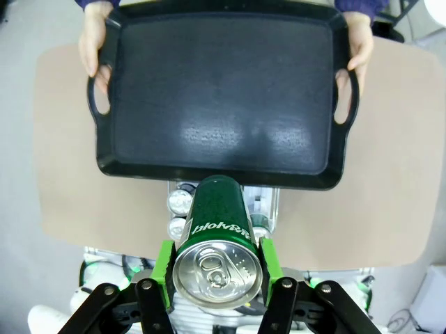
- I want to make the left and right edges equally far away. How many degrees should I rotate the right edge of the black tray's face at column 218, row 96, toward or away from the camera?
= Turn it 8° away from the camera
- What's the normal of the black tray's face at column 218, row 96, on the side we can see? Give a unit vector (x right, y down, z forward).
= [-0.11, 0.15, -0.98]
